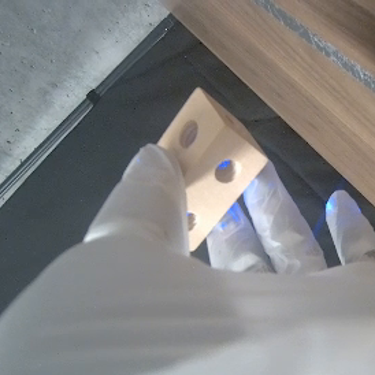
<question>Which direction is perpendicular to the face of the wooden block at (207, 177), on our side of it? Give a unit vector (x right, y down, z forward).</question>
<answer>x=0.09, y=0.44, z=-0.89</answer>
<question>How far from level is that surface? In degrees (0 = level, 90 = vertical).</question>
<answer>82°</answer>
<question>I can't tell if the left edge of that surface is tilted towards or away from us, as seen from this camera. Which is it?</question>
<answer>towards</answer>
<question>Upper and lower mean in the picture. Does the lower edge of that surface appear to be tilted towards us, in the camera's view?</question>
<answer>no</answer>
